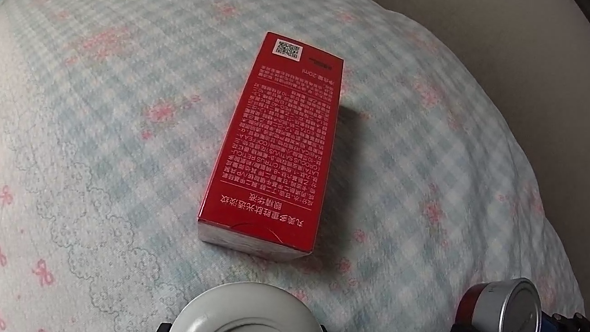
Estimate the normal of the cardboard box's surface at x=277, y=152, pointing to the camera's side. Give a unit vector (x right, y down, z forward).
[0.31, -0.39, -0.87]
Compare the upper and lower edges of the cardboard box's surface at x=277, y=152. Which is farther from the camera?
The upper edge.
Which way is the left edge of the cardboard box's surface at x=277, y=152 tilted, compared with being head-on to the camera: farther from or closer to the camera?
Closer to the camera.
